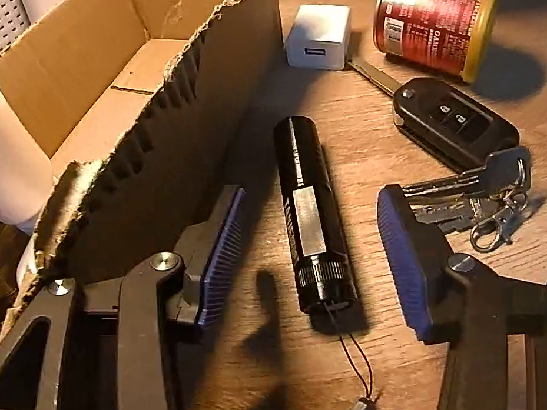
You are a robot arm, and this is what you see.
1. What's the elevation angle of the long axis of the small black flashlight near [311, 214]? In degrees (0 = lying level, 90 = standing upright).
1 degree
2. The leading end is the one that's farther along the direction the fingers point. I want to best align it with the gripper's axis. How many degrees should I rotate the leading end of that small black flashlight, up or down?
turn it down by 28 degrees
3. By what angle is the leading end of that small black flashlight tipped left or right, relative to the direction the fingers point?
left by 11 degrees
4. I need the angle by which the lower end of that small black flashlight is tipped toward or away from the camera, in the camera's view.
toward the camera by 31 degrees
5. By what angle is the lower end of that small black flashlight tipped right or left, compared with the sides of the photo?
right by 12 degrees
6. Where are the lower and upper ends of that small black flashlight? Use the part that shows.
[331, 311] and [291, 116]
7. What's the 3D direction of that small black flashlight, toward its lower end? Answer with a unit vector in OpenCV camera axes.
x=0.11, y=0.85, z=-0.51
